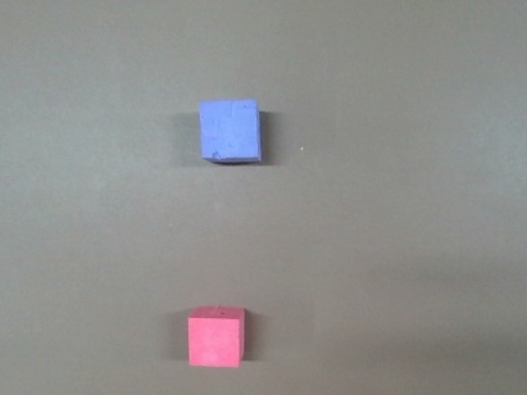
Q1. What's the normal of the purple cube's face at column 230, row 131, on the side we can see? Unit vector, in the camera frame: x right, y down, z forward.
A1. x=-0.01, y=-0.06, z=-1.00

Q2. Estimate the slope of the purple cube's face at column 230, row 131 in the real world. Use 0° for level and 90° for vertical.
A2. 4°.

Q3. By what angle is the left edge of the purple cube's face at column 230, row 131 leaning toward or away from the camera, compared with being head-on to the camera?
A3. Away by 4°.

